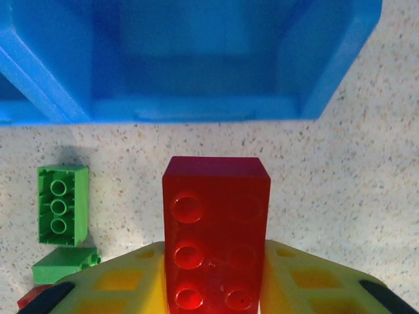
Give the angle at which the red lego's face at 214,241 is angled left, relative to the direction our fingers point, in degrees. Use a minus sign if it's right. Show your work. Normal (right, down, forward): x=0.01, y=0.19, z=-0.98
Fingers: x=0.01, y=-0.43, z=0.90
Result: -1
